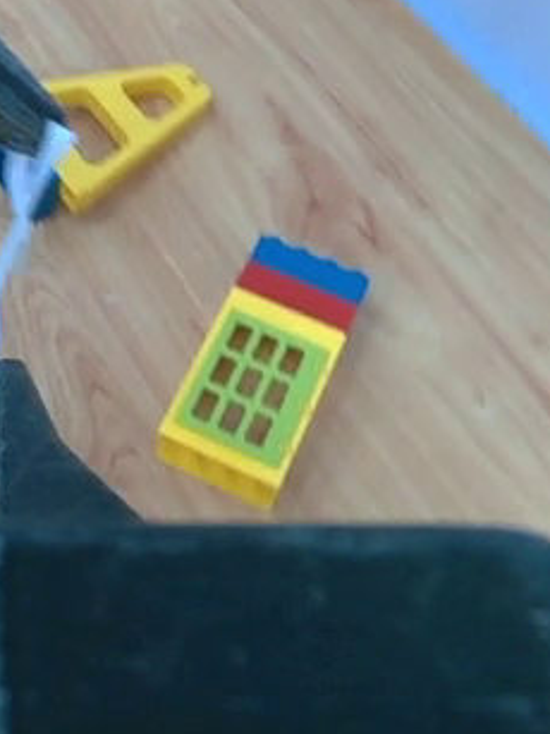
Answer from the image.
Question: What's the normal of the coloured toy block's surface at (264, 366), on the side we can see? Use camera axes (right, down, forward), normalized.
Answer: x=0.16, y=-0.47, z=-0.87

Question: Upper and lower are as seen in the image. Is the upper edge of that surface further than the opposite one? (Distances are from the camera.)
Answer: Yes

